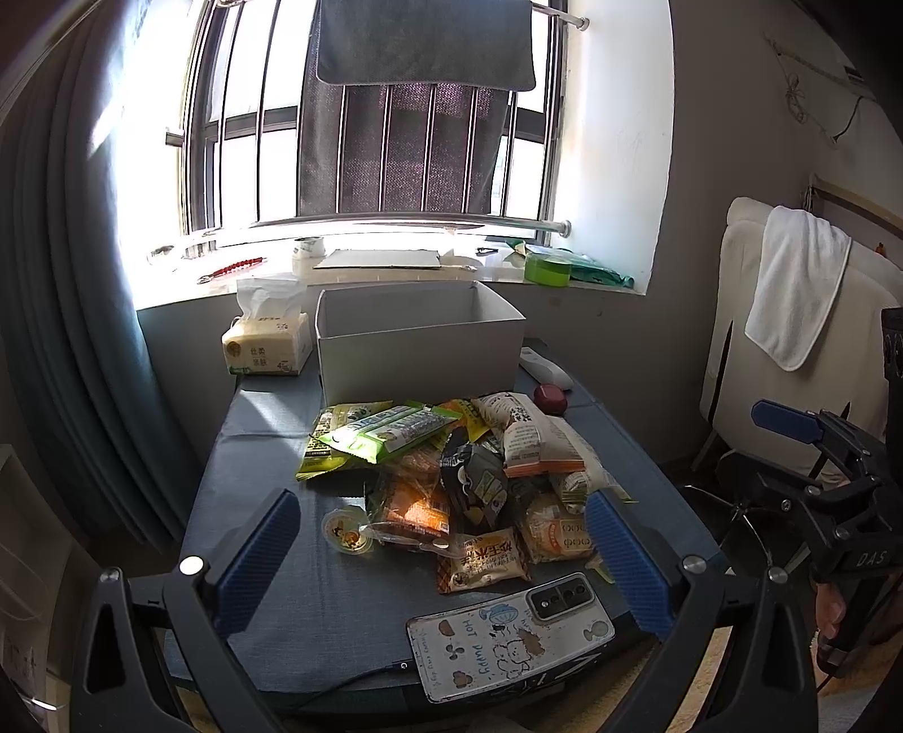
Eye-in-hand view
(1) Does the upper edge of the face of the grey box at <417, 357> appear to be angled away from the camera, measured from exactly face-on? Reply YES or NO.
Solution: NO
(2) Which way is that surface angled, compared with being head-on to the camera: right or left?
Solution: right
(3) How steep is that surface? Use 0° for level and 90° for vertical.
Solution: 89°
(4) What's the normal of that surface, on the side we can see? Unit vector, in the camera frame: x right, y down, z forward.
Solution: x=0.39, y=0.46, z=-0.80
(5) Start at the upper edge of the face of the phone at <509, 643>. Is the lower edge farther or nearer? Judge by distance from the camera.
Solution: nearer
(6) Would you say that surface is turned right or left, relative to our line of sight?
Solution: right
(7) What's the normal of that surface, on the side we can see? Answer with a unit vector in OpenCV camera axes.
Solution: x=0.09, y=-0.87, z=-0.49
